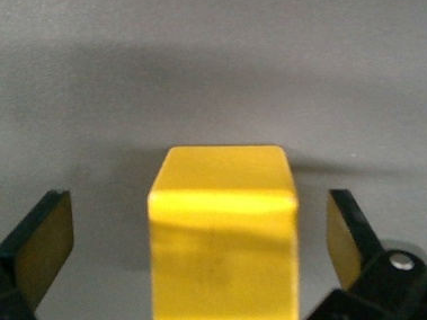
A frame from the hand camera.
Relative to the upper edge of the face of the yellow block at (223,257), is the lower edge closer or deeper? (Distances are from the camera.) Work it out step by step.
Normal (right, down, forward): x=-0.01, y=0.31, z=-0.95
Result: Deeper.
